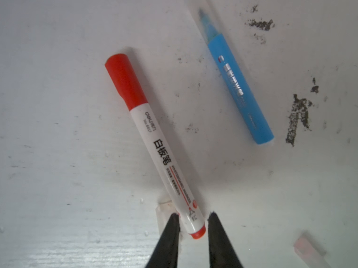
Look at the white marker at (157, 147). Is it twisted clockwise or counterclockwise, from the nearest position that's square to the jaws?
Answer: CCW
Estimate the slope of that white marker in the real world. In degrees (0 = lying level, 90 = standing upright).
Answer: 1 deg
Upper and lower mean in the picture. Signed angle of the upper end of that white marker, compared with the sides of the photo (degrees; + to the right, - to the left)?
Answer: -26
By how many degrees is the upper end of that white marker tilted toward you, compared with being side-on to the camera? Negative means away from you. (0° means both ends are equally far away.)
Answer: 3
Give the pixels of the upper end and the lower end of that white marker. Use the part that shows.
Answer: (113, 55) and (201, 237)
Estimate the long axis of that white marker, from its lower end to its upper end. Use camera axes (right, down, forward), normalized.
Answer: [-0.45, -0.89, -0.03]
